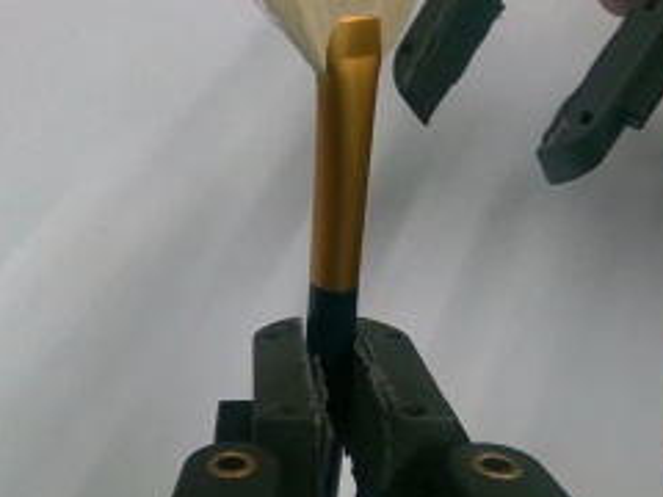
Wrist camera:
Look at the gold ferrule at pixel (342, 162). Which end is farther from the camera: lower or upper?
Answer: Lower
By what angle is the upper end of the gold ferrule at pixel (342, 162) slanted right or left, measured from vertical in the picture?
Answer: 3 deg right
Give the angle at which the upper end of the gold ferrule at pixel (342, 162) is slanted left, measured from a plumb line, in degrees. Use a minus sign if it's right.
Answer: 13
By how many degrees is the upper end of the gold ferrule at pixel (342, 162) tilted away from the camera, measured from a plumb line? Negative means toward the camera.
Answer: 25
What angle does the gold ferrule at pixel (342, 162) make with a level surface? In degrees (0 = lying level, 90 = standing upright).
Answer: 63 deg
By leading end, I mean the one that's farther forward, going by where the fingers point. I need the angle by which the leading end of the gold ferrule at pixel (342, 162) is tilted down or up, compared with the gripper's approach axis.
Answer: 74 deg down
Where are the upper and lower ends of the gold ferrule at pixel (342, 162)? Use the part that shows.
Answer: (348, 17) and (336, 291)
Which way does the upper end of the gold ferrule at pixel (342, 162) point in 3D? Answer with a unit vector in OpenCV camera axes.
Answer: x=0.03, y=-0.90, z=-0.43
